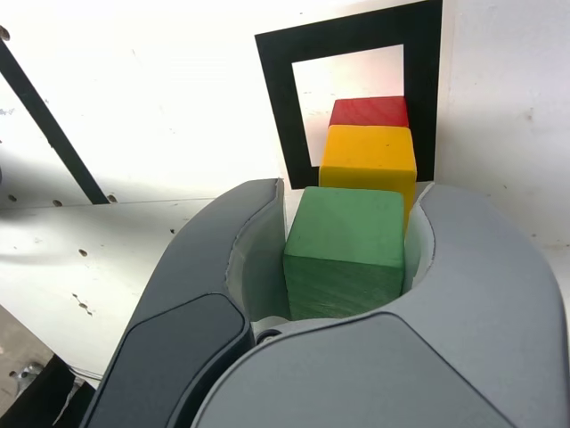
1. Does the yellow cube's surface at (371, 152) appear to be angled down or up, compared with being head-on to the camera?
Up.
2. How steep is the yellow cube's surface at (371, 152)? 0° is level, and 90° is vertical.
87 deg.
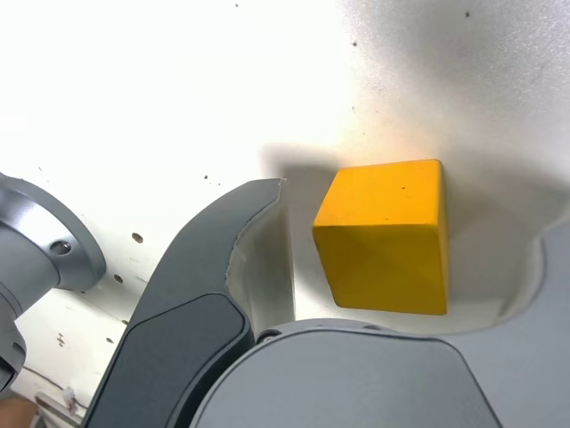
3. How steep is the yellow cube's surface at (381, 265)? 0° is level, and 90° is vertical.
4 deg.
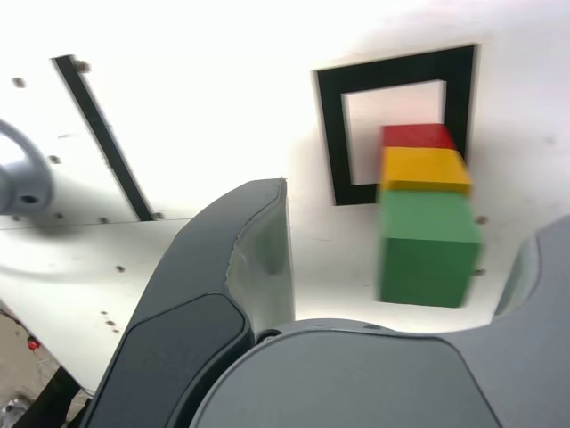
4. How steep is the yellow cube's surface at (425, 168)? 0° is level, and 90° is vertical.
87 deg.
